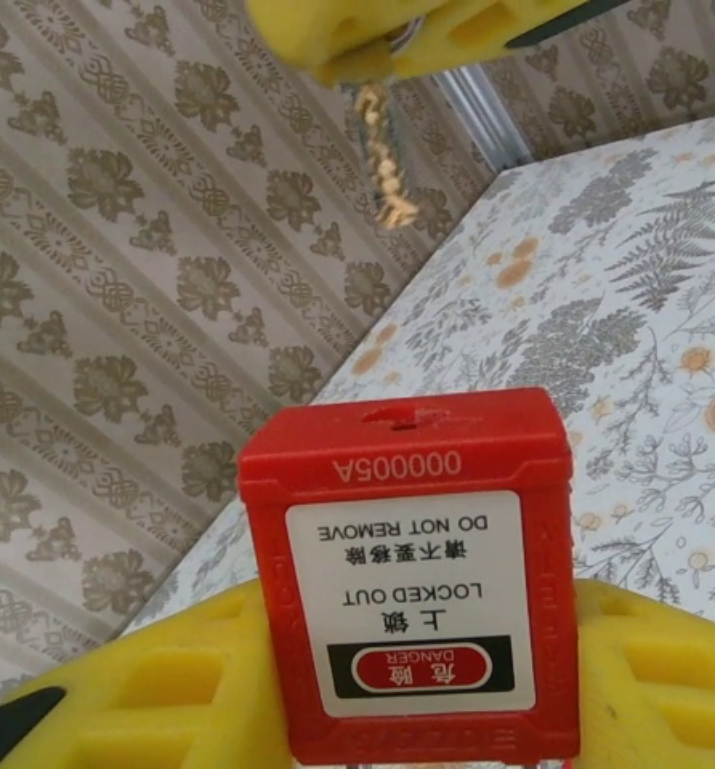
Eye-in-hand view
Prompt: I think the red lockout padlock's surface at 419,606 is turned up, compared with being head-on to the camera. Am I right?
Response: No.

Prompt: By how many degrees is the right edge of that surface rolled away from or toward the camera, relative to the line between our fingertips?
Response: Toward by 3°.

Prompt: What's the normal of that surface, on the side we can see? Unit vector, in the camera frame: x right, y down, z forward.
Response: x=-0.15, y=0.23, z=-0.96

